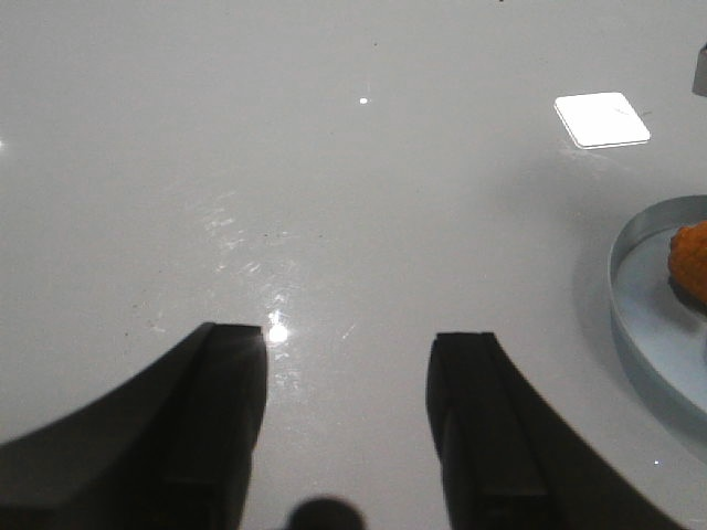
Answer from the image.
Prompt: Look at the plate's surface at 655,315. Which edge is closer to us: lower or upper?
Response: lower

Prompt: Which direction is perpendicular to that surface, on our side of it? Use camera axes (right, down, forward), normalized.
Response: x=0.00, y=-0.59, z=-0.81

